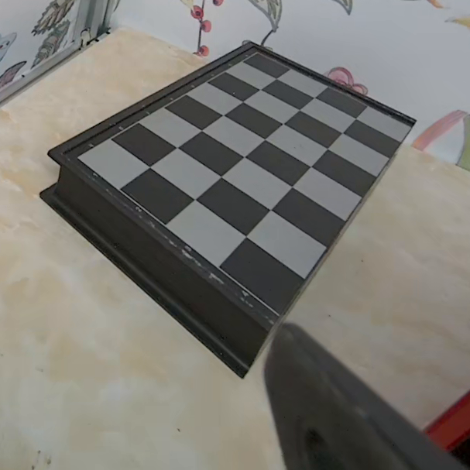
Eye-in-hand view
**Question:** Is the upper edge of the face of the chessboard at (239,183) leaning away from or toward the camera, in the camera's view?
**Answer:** Away

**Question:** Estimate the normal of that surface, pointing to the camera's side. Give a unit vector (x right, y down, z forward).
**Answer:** (0.35, -0.70, -0.62)

